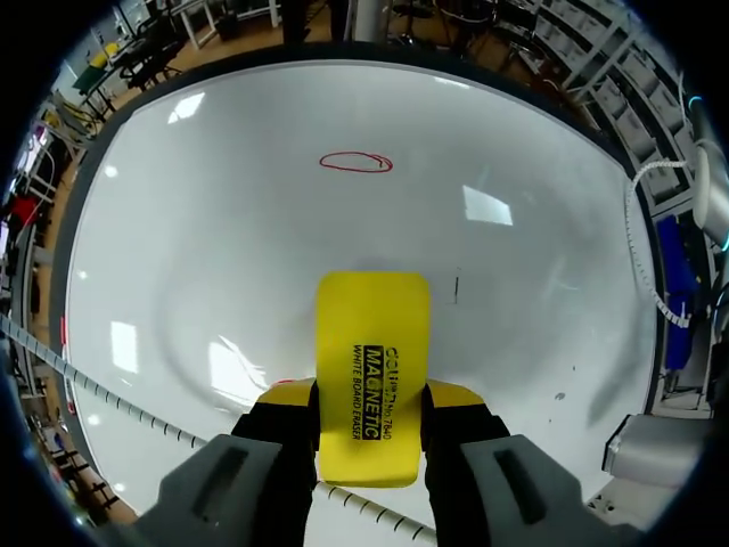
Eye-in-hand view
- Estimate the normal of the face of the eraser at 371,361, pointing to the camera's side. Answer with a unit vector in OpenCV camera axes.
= [-0.04, -0.21, -0.98]
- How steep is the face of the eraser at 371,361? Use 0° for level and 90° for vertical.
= 6°
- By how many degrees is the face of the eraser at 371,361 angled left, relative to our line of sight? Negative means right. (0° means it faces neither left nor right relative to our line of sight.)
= 1
